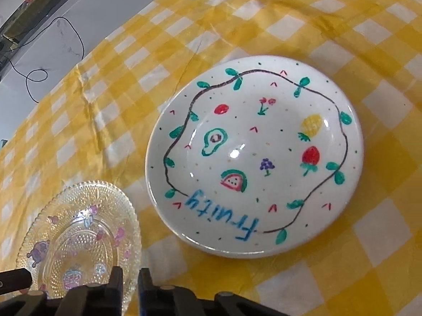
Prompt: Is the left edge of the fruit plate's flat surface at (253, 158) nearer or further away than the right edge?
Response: Further away.

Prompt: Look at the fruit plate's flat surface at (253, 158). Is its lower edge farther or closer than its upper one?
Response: Closer.

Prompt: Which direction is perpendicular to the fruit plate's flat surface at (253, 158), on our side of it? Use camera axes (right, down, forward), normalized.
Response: (-0.37, -0.47, -0.80)

